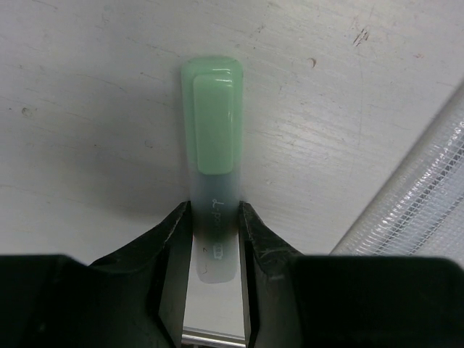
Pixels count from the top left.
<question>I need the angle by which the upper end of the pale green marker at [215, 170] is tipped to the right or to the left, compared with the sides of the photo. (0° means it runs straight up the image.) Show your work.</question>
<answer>Ends: upper [212, 56]; lower [219, 282]
Result: 2° to the left</answer>
